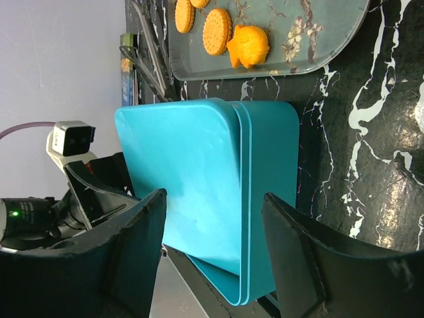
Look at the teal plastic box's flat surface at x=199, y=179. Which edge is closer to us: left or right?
Right.

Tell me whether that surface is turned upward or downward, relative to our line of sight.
Down.

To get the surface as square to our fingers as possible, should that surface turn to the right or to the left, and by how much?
Turn it 43° right.

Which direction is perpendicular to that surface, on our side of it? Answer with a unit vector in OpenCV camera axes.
[-0.67, 0.36, -0.65]

